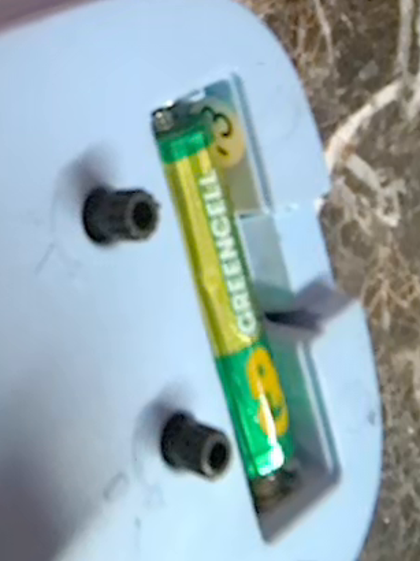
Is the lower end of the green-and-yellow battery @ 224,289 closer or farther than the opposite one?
farther

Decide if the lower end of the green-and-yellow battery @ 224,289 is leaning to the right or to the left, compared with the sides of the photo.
right

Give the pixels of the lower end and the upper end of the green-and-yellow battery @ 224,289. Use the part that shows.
280,486 and 173,108

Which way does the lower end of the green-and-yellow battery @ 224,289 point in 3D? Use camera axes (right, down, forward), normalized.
[0.26, 0.92, 0.31]

